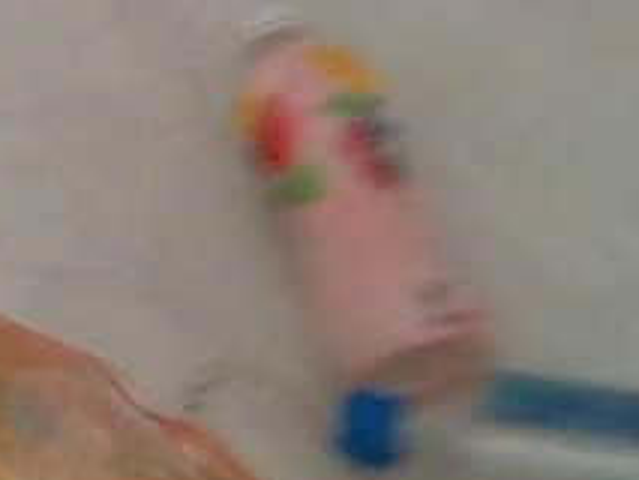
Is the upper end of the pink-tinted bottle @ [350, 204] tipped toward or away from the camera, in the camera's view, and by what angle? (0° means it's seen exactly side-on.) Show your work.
Ends: upper [274, 21]; lower [430, 399]
Axis, lower to upper (right, down, forward): [-0.29, -0.83, 0.47]
Result: 30 degrees away from the camera
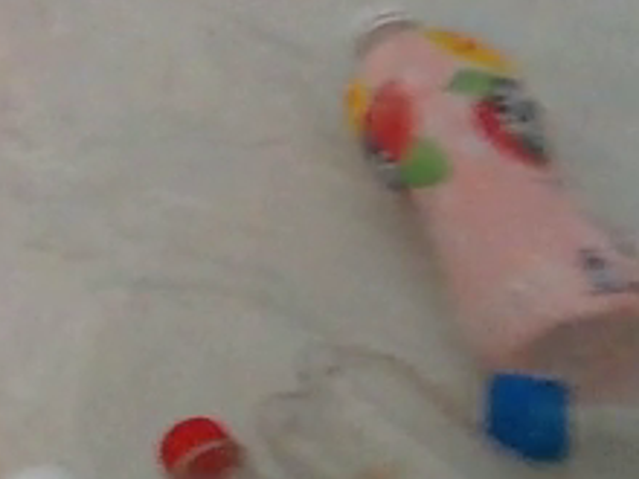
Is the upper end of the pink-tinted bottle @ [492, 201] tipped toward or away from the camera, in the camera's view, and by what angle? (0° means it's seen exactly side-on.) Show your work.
Ends: upper [392, 16]; lower [603, 405]
Axis, lower to upper (right, down, forward): [-0.26, -0.77, 0.58]
Result: 35 degrees away from the camera
